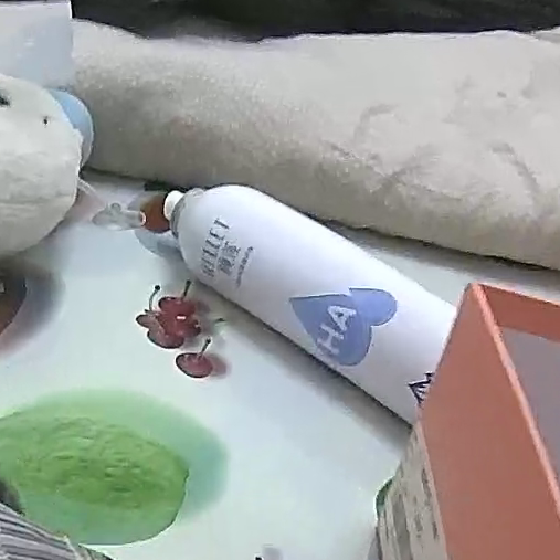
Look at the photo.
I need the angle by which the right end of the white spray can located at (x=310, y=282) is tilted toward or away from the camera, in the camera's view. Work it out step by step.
Ends: right (x=445, y=378); left (x=168, y=195)
Axis, left to right (right, down, forward): (0.74, 0.48, -0.47)
Result: 27° toward the camera.

